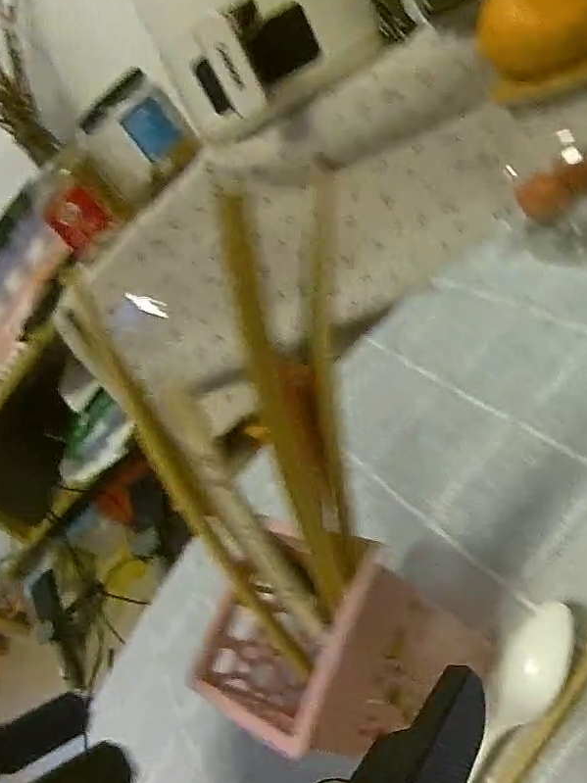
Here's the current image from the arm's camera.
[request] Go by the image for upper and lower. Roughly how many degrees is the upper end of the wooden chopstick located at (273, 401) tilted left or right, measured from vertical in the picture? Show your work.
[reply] Ends: upper (228, 187); lower (348, 609)
Result: 16 deg left
